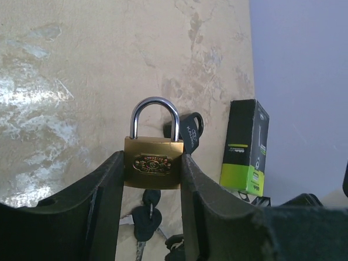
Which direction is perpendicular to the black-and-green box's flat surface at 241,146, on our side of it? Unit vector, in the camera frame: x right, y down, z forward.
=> x=-0.53, y=-0.32, z=-0.79
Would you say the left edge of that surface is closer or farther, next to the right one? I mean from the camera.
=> Farther.
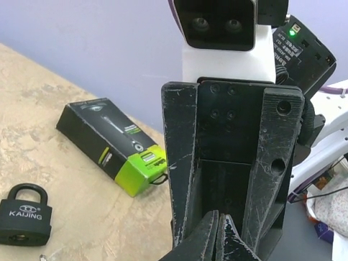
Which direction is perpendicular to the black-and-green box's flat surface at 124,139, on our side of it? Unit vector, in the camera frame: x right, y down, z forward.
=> x=0.51, y=-0.72, z=-0.47
